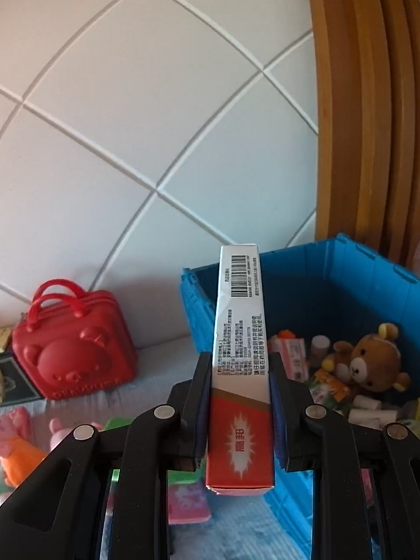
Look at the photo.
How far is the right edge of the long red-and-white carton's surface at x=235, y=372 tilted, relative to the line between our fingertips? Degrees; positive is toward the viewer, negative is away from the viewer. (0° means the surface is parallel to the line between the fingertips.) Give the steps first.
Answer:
Normal (right, down, forward): [-0.10, -0.73, -0.68]
Line between the fingertips: [0.99, 0.00, -0.10]
Result: 2
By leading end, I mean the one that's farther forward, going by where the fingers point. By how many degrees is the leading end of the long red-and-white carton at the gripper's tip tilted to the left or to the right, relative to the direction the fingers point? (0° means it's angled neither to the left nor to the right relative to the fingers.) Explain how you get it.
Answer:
Ends: upper x=240, y=244; lower x=238, y=494
Axis, lower to upper (right, down, forward): [0.09, -0.69, 0.72]
Fingers: [0.10, -0.23, 0.97]
Result: 0 degrees
